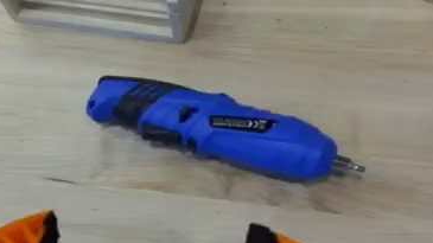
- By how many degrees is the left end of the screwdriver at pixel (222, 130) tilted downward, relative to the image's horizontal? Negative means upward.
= -17
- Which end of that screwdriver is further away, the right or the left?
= Left.
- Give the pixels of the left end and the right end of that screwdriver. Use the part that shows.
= (90, 91) and (364, 172)
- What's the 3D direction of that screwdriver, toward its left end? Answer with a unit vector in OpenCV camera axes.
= [-0.93, -0.28, 0.22]
